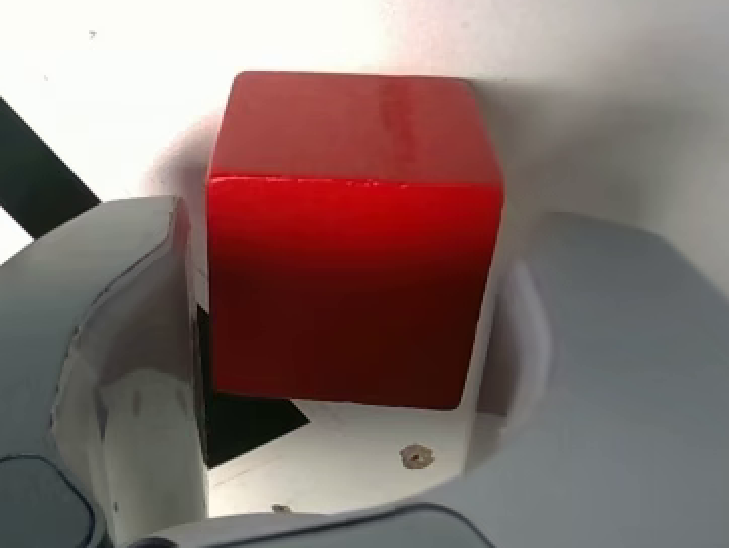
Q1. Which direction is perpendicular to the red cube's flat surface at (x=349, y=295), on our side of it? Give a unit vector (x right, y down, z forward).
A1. [-0.02, 0.52, -0.85]

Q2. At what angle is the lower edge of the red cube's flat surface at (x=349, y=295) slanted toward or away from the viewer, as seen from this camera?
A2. Away by 33°.

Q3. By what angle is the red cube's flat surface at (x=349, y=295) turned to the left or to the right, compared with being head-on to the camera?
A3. Left by 3°.

